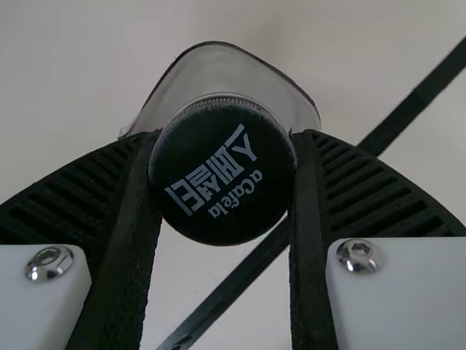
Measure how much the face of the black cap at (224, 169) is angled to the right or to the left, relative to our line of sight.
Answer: 3° to the left
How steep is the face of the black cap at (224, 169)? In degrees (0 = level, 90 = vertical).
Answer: 15°
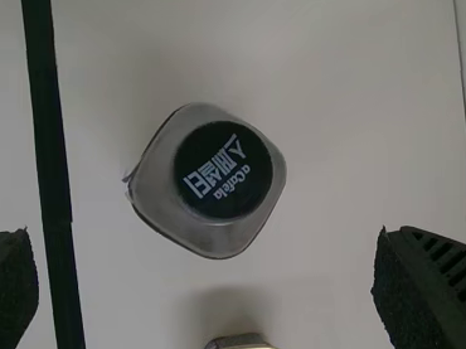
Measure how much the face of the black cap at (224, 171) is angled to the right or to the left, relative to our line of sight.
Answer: 6° to the right
